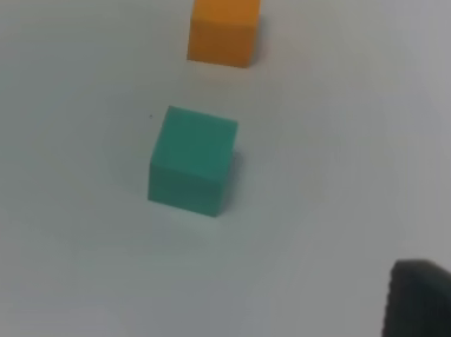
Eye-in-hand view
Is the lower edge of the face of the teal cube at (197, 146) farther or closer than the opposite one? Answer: Closer
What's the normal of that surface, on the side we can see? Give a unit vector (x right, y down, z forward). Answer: (0.11, -0.51, -0.85)
